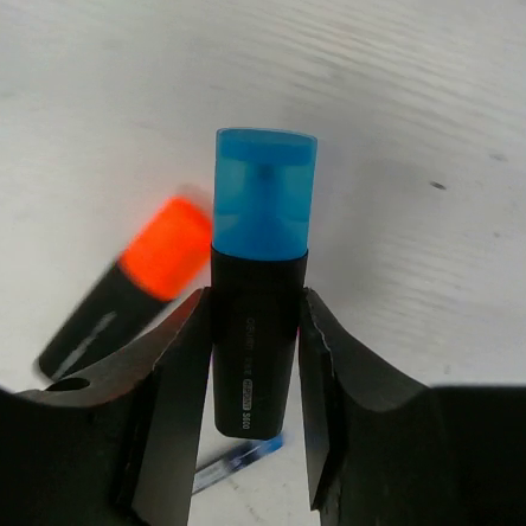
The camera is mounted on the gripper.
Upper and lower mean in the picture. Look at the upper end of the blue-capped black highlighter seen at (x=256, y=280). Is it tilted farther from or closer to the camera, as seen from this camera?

Closer

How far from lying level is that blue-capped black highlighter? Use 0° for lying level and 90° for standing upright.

7 degrees

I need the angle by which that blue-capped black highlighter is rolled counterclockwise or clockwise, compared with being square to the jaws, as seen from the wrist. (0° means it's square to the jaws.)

CW by 2 degrees

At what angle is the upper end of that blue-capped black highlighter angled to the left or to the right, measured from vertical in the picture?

Right by 1 degree

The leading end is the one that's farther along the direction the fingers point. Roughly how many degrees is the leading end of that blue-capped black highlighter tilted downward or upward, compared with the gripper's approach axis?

Up by 62 degrees

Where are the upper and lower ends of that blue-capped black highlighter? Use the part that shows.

(x=260, y=129) and (x=253, y=438)

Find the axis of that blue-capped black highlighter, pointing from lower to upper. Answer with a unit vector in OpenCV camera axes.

x=0.03, y=-0.91, z=-0.42

